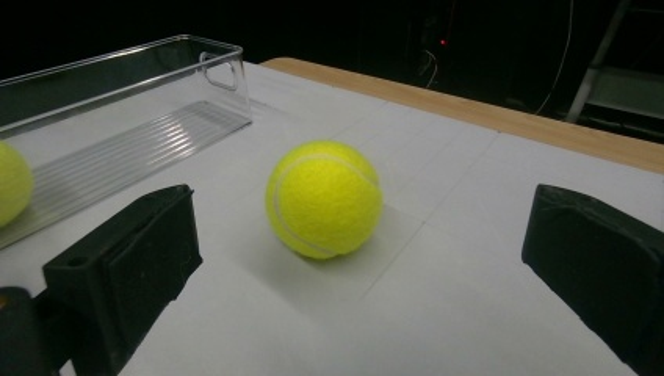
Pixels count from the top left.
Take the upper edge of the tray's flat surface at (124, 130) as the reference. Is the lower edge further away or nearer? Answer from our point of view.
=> further away
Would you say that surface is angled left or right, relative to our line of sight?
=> right
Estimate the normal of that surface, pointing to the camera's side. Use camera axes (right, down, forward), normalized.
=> (0.78, 0.43, -0.46)
